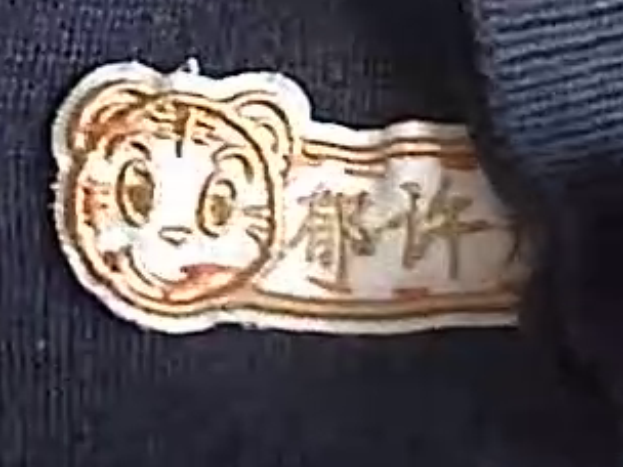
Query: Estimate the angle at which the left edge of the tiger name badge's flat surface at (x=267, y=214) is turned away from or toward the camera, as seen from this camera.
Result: Toward by 5°.
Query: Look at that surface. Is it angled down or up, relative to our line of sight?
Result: Up.
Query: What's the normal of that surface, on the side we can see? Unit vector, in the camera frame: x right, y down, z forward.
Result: [0.12, -0.27, -0.95]
